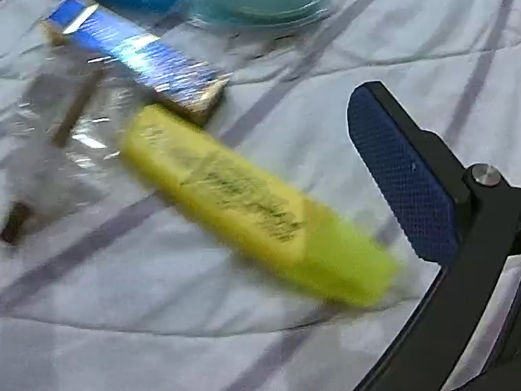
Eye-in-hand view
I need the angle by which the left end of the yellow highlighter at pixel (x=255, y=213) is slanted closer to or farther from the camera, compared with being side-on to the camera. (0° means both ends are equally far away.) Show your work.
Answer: Ends: left (x=129, y=122); right (x=387, y=289)
Axis, right to left (right, down, forward): x=-0.82, y=-0.56, z=0.11
Result: farther from the camera by 6°
